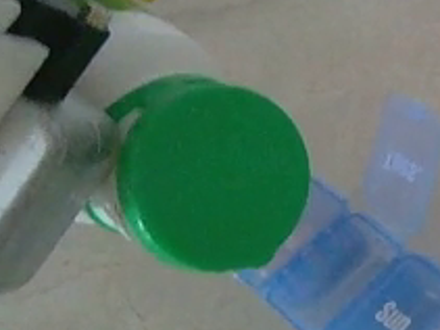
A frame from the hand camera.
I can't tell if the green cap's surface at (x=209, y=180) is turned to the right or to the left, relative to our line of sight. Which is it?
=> To the right
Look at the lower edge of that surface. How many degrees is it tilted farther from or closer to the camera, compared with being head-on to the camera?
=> 6° farther from the camera
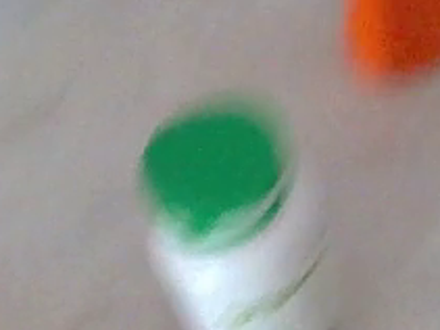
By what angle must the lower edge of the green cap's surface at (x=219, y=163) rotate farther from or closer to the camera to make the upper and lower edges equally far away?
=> Turn it 36° farther from the camera
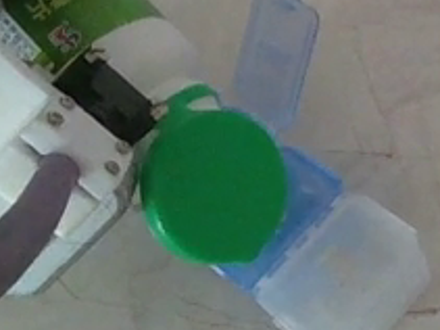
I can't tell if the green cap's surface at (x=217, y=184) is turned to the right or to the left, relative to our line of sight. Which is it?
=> To the right
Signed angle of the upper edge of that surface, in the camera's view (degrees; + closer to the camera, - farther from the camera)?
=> 5
